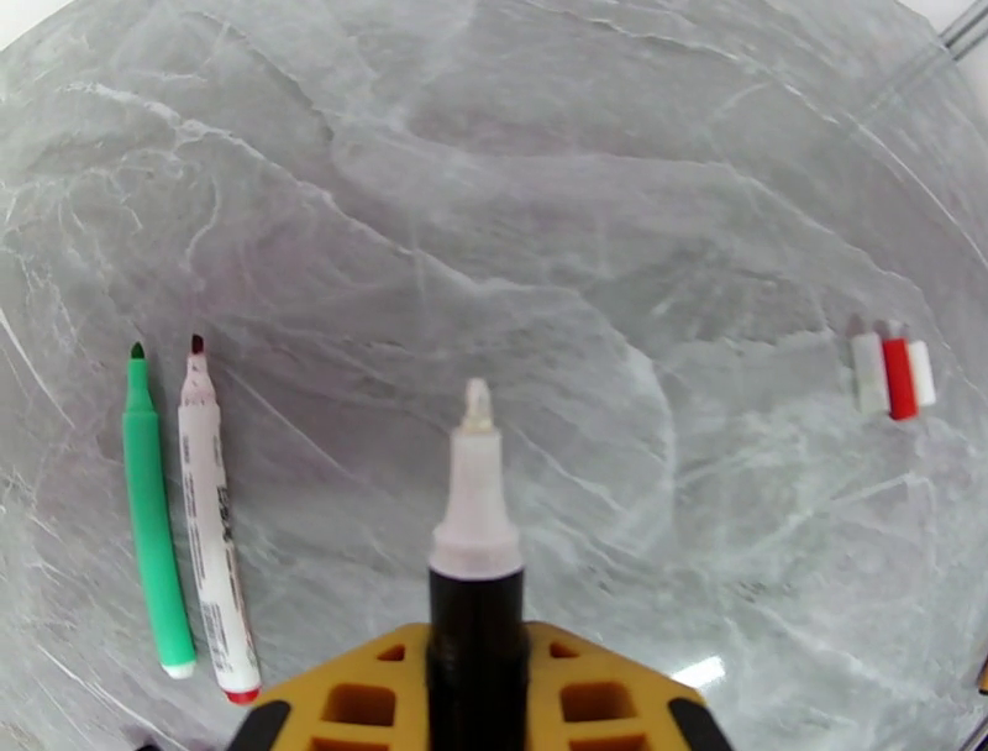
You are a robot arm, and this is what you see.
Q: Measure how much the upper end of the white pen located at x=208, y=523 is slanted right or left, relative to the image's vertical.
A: left by 8°
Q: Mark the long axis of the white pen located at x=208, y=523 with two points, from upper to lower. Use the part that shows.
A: x=196, y=335 and x=247, y=704
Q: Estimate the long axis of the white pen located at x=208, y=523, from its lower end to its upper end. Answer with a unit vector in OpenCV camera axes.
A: [-0.12, -0.98, 0.14]
